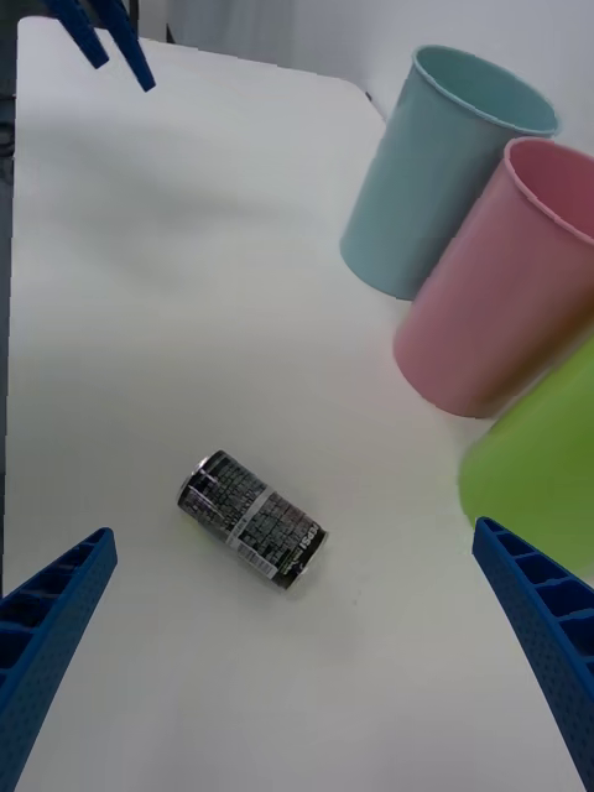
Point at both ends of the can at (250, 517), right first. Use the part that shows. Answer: (307, 567) and (195, 468)
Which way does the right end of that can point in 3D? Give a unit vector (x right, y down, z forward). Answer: (0.77, 0.61, -0.20)
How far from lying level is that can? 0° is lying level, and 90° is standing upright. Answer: 2°
